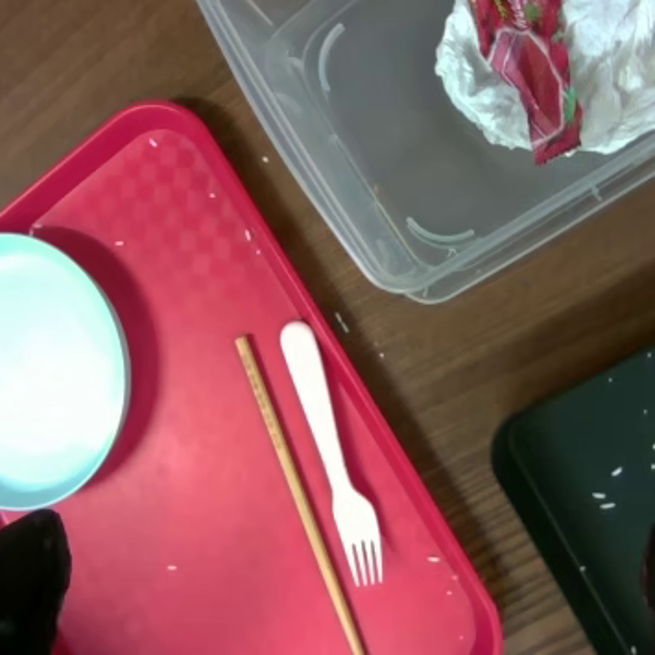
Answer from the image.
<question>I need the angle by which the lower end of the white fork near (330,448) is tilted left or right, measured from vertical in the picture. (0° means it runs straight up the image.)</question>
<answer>17 degrees right</answer>
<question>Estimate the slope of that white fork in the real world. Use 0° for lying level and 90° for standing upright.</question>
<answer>1 degree</answer>
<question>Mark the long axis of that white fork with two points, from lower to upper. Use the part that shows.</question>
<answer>(373,584) and (291,322)</answer>
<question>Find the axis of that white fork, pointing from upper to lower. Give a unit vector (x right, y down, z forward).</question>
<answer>(0.30, 0.95, -0.03)</answer>
